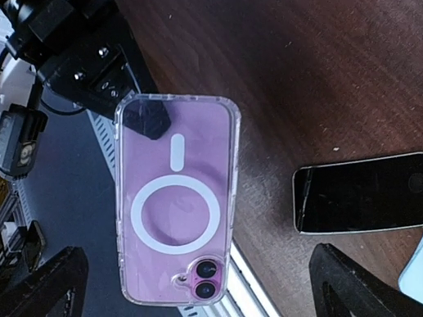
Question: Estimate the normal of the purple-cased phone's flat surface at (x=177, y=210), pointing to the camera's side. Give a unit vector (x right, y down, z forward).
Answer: [0.13, 0.11, -0.99]

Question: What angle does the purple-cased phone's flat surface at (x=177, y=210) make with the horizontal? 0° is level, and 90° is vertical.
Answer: 38 degrees

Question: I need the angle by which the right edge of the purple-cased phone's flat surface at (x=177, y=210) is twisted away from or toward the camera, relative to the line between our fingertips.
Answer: Away from the camera by 5 degrees

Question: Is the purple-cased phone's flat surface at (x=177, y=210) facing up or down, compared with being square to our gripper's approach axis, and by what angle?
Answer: Up by 26 degrees

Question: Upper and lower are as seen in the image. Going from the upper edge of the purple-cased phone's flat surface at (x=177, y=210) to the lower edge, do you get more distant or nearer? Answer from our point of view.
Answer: More distant

